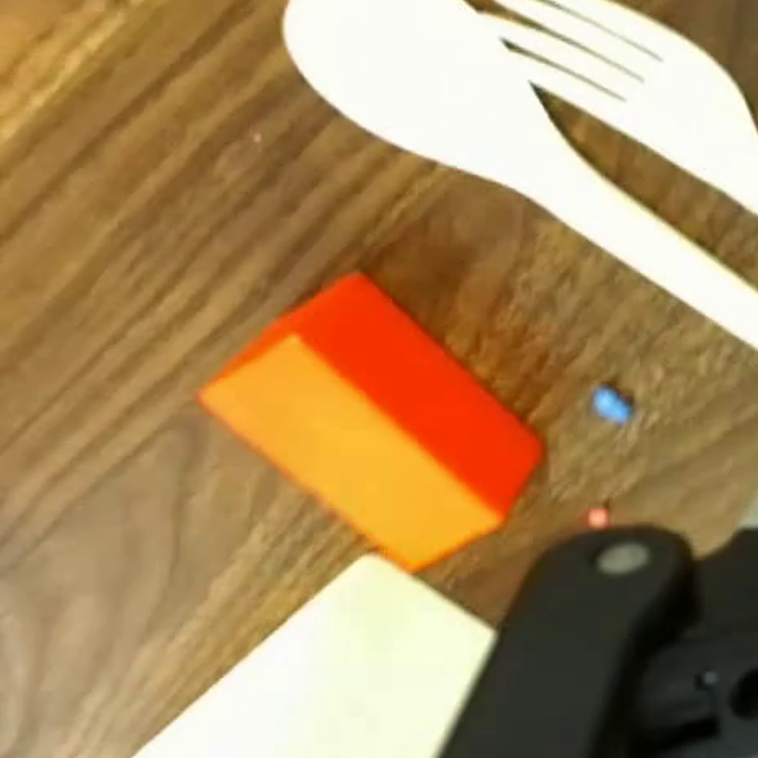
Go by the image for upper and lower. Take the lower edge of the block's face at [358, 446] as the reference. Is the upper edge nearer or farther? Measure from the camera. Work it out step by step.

Normal (right, down, forward): [-0.37, 0.52, -0.77]
Result: nearer

